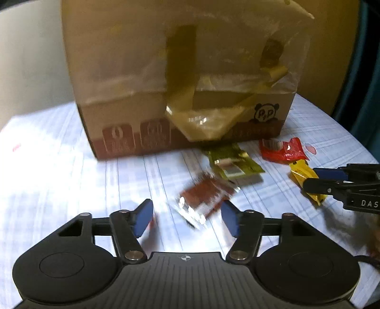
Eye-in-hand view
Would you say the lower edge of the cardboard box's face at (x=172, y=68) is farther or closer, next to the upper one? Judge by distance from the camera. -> Farther
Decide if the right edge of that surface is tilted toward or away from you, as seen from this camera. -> Away from me
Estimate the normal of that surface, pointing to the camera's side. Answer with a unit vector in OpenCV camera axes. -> [0.28, 0.67, -0.69]
